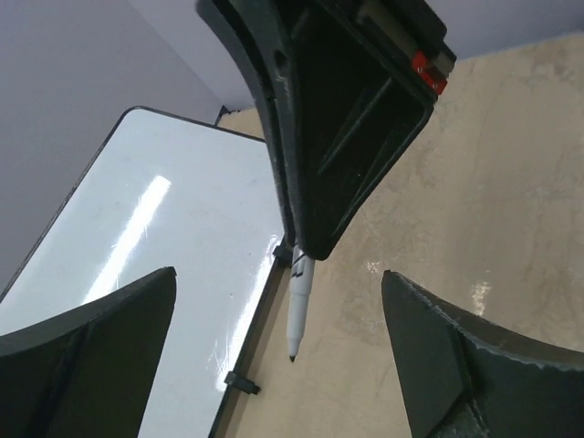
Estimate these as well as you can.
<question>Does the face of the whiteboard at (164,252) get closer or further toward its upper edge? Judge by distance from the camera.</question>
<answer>Further.</answer>
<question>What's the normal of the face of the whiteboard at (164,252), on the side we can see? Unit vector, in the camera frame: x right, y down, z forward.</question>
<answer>[-0.01, -0.41, -0.91]</answer>
